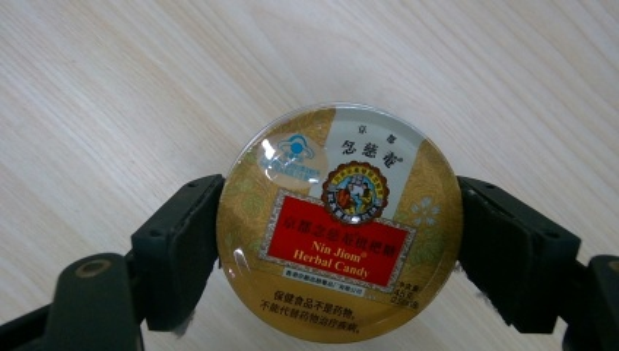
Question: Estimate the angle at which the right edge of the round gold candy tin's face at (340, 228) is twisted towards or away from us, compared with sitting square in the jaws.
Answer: 4° away

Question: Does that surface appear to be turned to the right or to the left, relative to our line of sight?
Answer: right

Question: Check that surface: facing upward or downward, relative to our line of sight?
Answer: down

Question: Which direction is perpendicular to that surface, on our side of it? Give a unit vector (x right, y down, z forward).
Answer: (0.07, 0.15, -0.99)

